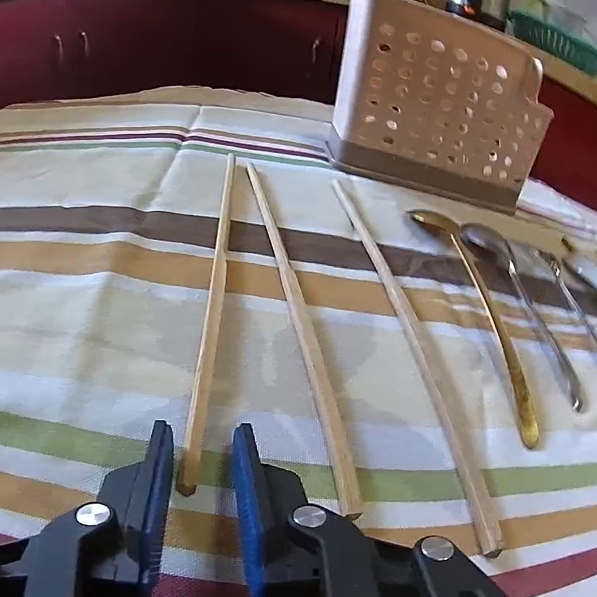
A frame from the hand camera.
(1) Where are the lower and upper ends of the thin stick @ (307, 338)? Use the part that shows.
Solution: (354, 518) and (248, 162)
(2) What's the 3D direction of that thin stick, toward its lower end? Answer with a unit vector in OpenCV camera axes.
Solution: (0.22, 0.67, -0.71)
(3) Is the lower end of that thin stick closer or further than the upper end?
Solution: Closer
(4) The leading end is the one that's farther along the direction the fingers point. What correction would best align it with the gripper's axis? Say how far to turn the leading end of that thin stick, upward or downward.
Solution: Turn it downward by 32°
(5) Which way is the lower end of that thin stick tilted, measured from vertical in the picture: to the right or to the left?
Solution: To the right
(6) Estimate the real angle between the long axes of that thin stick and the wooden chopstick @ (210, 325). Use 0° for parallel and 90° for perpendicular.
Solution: 10°
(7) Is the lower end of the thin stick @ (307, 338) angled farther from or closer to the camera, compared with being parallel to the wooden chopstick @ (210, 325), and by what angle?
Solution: Farther from the camera by 3°
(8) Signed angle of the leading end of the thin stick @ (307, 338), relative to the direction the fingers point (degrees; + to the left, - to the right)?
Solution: 4
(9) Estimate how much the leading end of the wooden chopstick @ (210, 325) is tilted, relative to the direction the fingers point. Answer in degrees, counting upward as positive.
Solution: 32
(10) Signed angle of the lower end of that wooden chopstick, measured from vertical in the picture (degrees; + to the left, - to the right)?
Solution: 8
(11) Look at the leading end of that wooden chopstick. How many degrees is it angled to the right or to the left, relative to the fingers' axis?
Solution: To the right by 7°
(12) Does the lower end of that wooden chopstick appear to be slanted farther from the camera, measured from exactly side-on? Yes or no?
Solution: No
